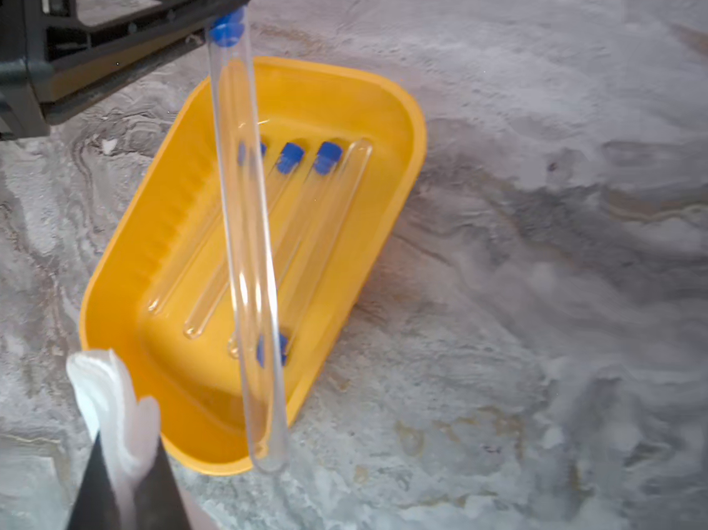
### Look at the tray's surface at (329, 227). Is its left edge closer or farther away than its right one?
Farther away.

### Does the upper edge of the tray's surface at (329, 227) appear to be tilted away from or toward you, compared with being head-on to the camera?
Away.

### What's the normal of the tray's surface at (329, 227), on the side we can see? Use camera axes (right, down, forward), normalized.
[-0.13, -0.26, -0.96]

